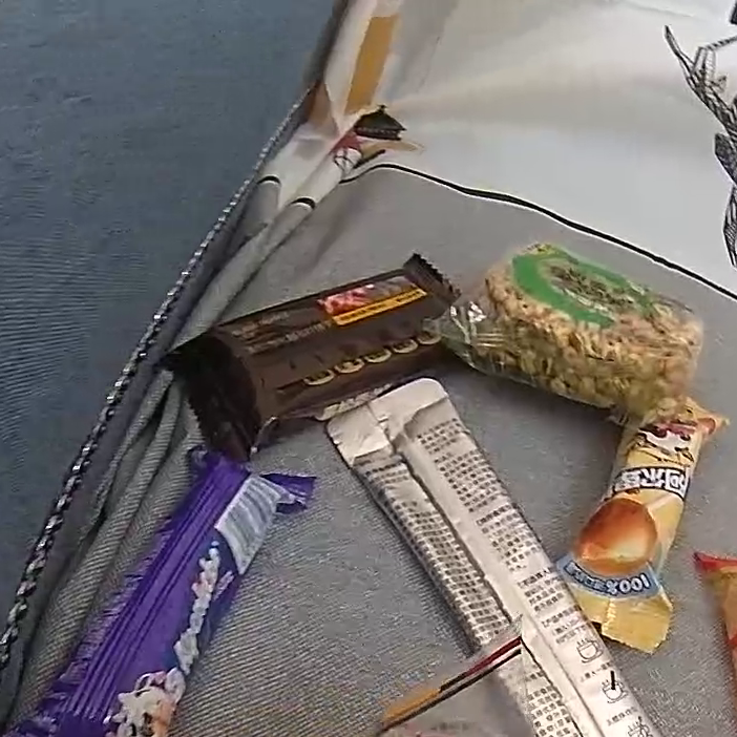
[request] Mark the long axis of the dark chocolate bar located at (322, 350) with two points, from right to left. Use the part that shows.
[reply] (457, 292) and (190, 416)
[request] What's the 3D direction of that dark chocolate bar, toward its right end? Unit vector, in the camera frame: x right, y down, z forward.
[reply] x=0.72, y=-0.36, z=0.59
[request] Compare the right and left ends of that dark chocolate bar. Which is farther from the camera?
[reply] The right end.
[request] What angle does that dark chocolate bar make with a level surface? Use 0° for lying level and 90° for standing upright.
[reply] 1°.
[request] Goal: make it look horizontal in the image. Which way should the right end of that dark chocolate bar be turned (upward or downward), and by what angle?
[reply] Turn it downward by 25°.
